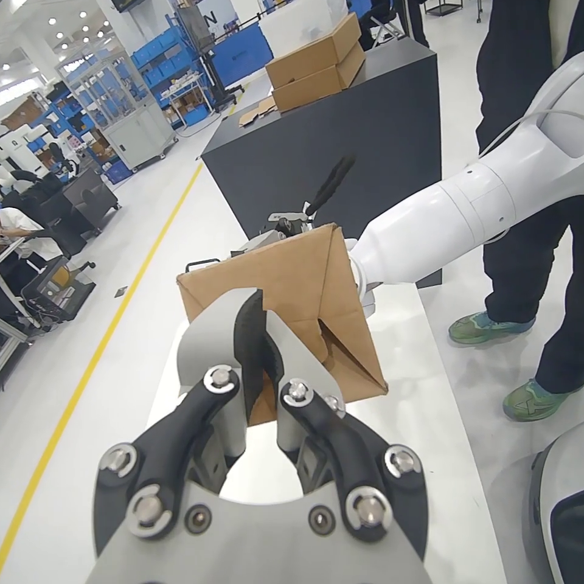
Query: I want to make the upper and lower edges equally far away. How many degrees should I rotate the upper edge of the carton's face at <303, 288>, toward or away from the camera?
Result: Turn it 3 deg away from the camera.
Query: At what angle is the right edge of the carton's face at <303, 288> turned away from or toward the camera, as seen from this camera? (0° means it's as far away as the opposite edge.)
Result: 2 deg toward.
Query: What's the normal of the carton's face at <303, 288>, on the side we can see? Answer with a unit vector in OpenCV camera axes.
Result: [-0.07, 0.06, -1.00]
